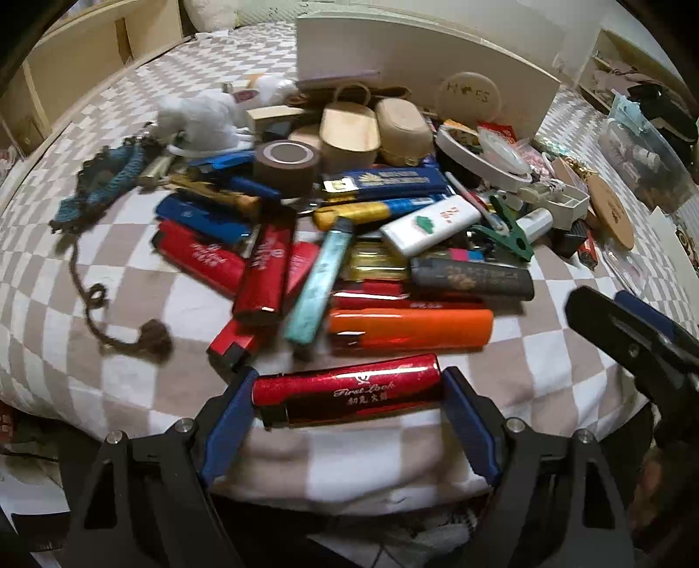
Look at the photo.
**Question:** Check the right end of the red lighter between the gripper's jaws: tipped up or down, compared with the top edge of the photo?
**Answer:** up

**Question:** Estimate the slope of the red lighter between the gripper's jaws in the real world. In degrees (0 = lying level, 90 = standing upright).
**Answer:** 4°

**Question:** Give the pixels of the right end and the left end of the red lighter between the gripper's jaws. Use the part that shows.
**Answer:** x=440, y=374 and x=253, y=405

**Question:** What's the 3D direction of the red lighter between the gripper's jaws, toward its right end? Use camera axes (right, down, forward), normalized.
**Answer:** (0.98, -0.15, 0.10)

